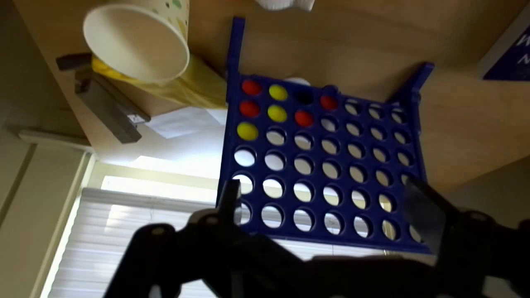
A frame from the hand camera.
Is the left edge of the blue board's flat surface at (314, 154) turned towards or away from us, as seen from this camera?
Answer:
towards us
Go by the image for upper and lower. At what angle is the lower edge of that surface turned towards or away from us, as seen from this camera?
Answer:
towards us by 26°
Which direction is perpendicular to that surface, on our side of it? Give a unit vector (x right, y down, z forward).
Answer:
[0.24, -0.42, -0.88]
